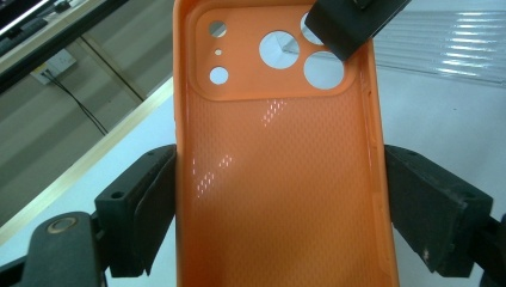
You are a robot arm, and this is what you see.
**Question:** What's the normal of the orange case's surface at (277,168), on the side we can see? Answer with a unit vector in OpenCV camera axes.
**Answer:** (0.00, -0.12, -0.99)

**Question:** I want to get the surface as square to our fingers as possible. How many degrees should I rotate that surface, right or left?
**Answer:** 0 degrees.

